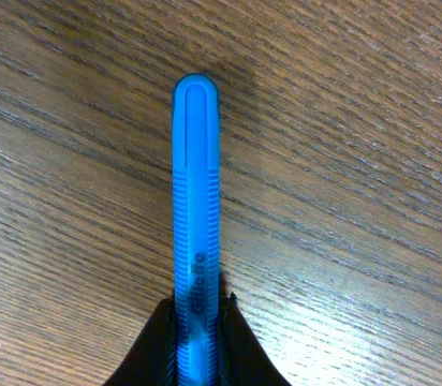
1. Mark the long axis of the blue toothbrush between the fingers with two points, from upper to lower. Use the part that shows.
(193, 74) and (198, 385)
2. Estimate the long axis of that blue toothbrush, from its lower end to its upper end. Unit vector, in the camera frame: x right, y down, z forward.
x=-0.01, y=-0.99, z=-0.16
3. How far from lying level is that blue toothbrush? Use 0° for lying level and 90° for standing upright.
6 degrees
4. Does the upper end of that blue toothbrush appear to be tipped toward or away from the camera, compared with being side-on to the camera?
Toward
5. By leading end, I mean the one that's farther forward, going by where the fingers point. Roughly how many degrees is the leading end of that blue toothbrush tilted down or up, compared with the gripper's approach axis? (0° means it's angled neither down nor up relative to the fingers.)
Up by 73 degrees
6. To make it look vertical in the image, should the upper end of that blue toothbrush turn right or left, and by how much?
Turn it right by 1 degree
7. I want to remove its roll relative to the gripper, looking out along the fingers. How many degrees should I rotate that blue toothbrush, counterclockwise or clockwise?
Turn it clockwise by 2 degrees
